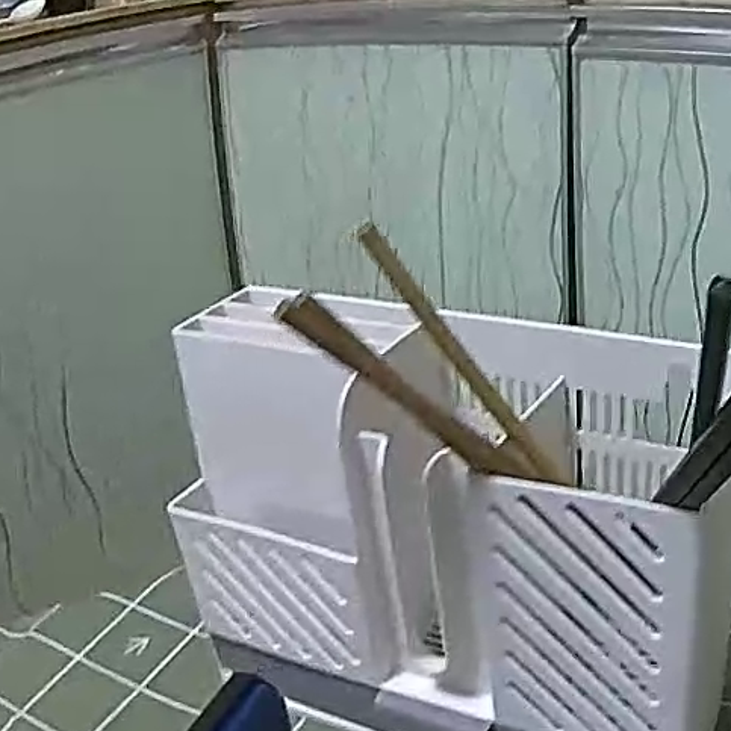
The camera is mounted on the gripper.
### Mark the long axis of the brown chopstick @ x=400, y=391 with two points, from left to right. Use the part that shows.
x=285, y=298 and x=517, y=482

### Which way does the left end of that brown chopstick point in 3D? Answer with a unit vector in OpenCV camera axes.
[-0.74, -0.58, -0.36]

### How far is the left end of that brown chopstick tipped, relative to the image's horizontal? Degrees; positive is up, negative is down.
38

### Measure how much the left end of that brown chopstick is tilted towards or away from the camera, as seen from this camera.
Towards the camera by 24°.

